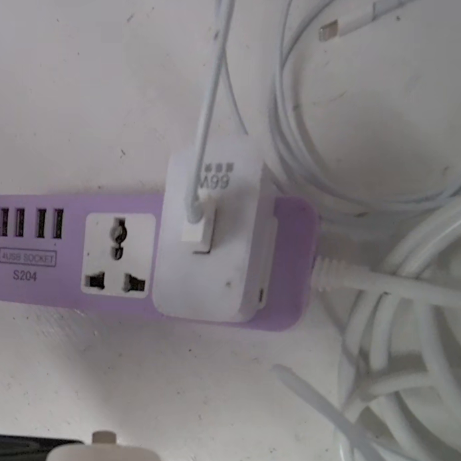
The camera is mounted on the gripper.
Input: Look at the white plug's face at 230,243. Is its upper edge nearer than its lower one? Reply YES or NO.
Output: NO
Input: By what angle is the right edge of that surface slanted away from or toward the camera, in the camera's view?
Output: toward by 9°
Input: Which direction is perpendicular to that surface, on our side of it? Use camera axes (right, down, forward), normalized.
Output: [-0.16, -0.19, -0.97]
